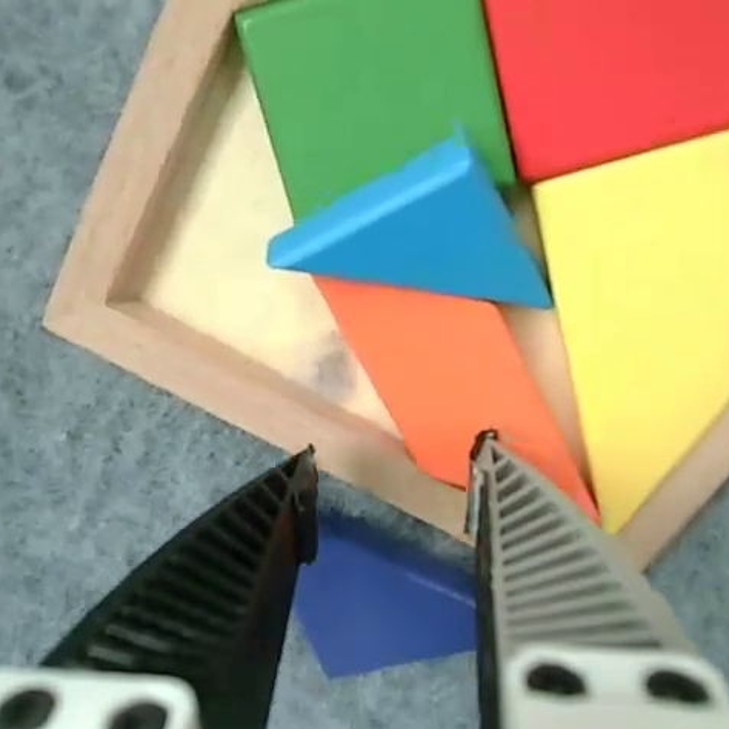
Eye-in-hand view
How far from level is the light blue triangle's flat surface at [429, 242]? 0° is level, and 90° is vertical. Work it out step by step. Normal (right, down, forward): (0.05, 0.74, -0.67)
Up: (-0.05, 0.37, -0.93)
Result: 27°
